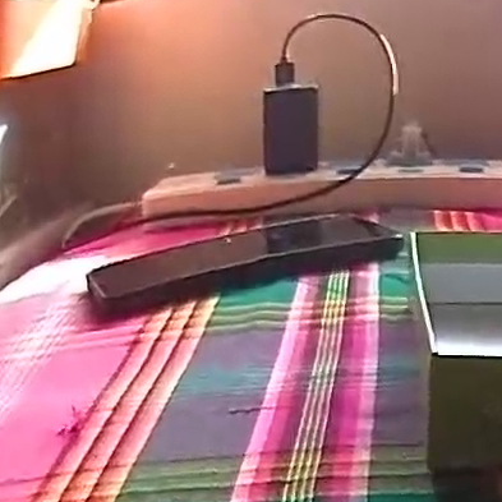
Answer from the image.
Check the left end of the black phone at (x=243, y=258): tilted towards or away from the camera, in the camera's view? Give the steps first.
Ends: left (x=88, y=298); right (x=401, y=231)
Axis, right to left (right, down, forward): x=-0.94, y=0.16, z=-0.31
Result: towards the camera
